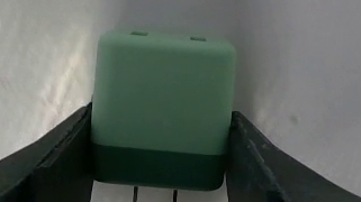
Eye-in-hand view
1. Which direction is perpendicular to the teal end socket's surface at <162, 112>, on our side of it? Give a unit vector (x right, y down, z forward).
[0.03, 0.15, -0.99]
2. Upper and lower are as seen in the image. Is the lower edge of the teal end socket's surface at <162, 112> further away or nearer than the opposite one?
further away
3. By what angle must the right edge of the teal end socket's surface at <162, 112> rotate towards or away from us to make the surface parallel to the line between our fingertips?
turn it 2 degrees towards us
